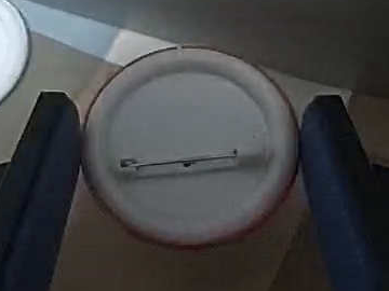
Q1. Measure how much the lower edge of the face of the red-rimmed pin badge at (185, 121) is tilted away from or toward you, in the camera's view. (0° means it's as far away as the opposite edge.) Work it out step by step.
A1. Normal (right, down, forward): (-0.05, -0.33, -0.94)
Result: toward by 21 degrees

